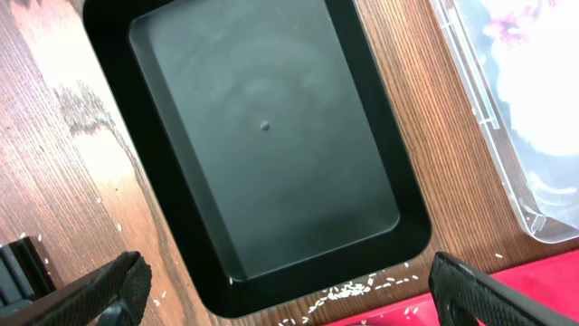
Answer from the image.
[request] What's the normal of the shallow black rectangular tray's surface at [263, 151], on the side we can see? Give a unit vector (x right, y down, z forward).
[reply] [-0.05, 0.10, -0.99]
